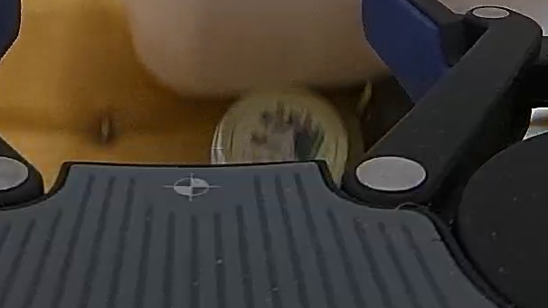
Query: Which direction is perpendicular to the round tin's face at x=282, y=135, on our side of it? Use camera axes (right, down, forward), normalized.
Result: x=0.11, y=-0.34, z=-0.94
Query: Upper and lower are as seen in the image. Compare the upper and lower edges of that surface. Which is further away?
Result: the upper edge
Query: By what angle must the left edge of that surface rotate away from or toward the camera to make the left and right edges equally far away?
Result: turn it away from the camera by 8°
